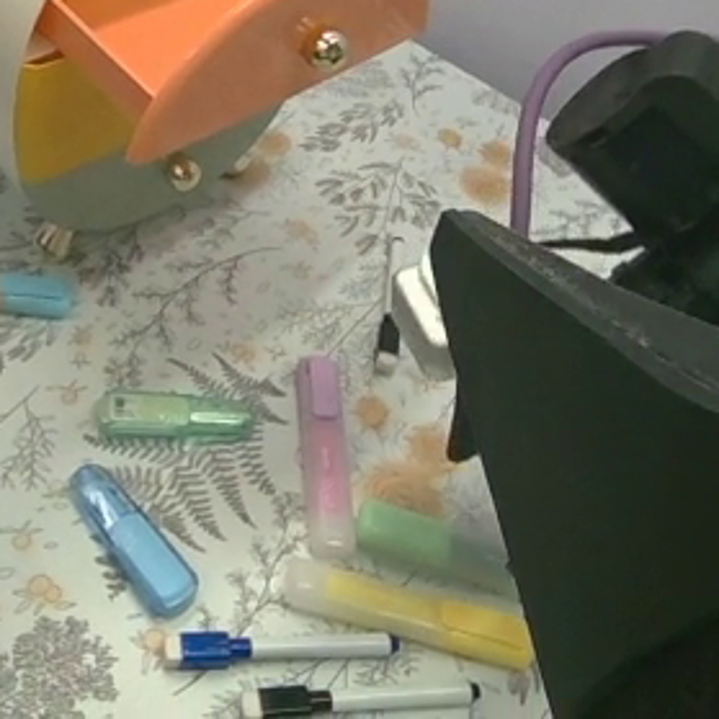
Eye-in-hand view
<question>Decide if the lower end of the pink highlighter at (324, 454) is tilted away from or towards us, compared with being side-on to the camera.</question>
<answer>towards</answer>
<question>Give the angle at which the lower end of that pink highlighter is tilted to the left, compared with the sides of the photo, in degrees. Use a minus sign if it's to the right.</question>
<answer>-6</answer>
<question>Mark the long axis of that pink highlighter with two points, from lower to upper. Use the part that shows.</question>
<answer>(334, 558) and (314, 356)</answer>
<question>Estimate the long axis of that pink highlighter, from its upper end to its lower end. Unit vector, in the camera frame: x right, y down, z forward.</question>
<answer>(0.10, 0.86, -0.50)</answer>
